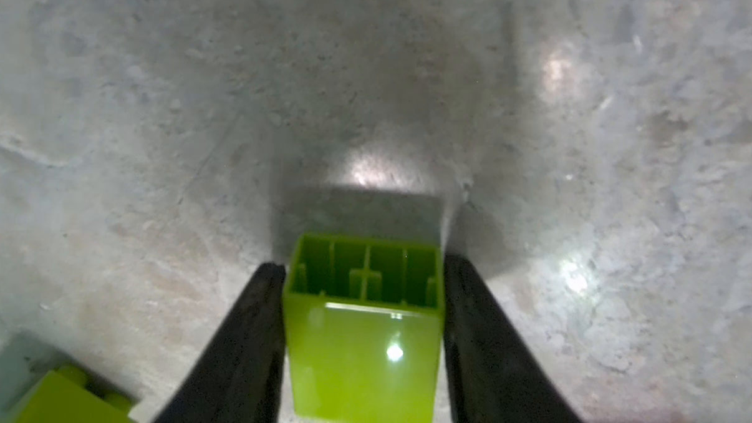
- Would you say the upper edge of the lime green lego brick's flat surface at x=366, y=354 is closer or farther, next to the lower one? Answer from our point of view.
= closer
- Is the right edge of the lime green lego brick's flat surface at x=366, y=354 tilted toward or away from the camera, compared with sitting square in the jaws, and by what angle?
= 6° toward
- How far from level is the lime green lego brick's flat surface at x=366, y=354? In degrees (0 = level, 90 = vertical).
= 4°
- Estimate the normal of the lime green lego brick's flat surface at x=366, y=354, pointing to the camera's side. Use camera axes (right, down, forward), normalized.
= (-0.06, 0.65, -0.76)
